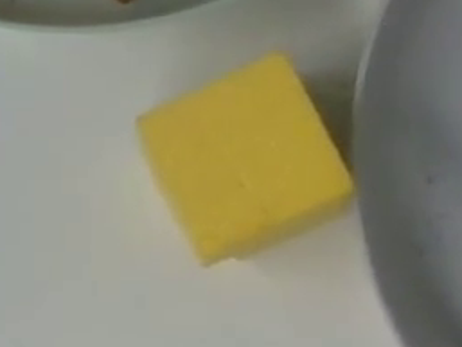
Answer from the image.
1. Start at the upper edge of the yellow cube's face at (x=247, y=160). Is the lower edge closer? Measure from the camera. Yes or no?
Yes
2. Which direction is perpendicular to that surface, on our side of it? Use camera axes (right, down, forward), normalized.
(-0.01, -0.18, -0.98)
